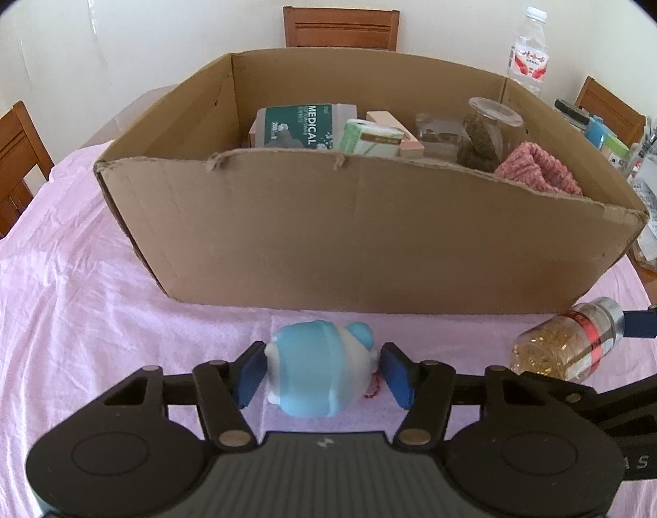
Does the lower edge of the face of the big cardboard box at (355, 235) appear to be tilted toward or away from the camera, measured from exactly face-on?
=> away from the camera
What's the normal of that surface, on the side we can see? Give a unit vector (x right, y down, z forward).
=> [-0.05, 0.79, -0.61]
